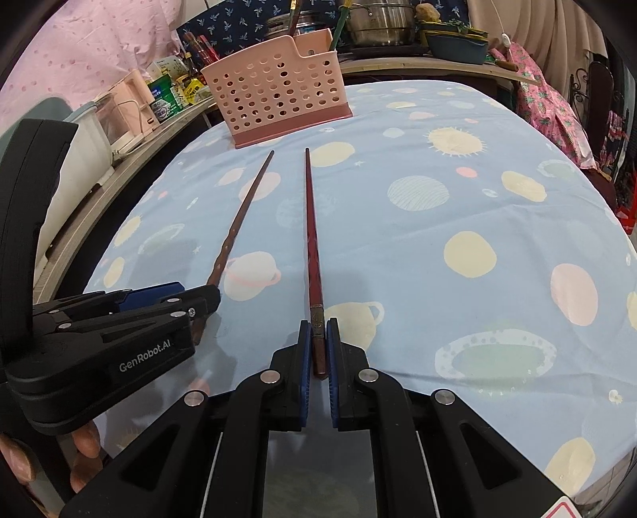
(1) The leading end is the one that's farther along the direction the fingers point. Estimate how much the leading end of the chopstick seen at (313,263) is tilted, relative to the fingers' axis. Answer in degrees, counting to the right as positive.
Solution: -4
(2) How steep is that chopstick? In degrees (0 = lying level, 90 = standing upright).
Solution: 1 degree.
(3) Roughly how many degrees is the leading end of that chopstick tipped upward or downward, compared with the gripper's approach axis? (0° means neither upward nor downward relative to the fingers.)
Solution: 36 degrees up.
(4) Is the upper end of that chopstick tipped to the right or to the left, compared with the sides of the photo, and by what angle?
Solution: 3 degrees left.
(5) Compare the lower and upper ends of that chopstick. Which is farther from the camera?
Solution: Upper.
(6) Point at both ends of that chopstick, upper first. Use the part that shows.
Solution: (307,148) and (321,379)
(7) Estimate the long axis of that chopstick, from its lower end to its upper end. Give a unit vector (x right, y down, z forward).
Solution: [-0.06, -0.75, 0.66]
